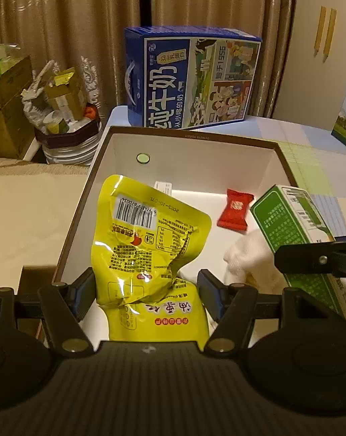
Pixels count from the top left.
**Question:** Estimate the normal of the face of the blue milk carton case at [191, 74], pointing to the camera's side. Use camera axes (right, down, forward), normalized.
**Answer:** (0.43, 0.74, -0.52)

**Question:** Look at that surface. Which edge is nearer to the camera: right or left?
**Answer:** the left edge

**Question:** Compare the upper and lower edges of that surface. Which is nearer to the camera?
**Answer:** the upper edge

